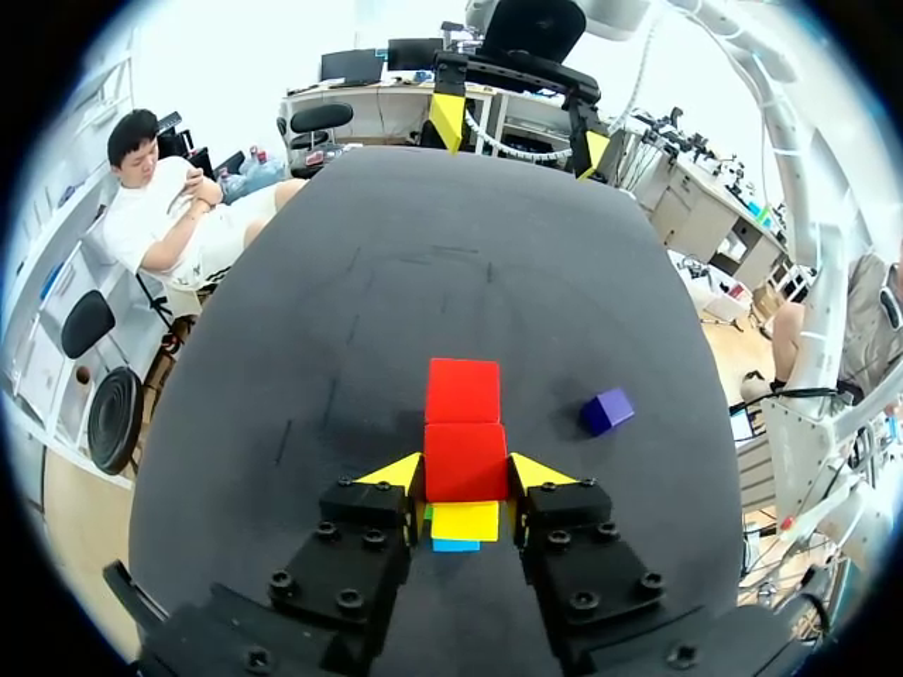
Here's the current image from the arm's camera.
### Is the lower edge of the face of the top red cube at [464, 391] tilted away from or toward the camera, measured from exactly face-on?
Toward the camera

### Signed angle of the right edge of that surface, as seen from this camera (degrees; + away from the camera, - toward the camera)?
4

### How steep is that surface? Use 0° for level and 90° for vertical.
3 degrees

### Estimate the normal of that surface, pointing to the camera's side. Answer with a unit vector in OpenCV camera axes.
(0.03, -0.59, -0.81)

